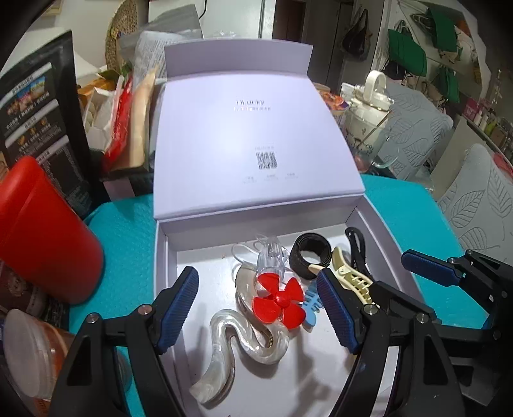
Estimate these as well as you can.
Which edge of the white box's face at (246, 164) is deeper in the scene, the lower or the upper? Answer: upper
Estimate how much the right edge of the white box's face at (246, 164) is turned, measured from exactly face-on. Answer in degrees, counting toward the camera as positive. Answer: -7
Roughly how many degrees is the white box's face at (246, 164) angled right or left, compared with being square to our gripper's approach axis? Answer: 8° right
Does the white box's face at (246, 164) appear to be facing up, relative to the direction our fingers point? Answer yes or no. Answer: yes
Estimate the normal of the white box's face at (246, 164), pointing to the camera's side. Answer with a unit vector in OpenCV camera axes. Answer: [0.15, -0.34, -0.93]
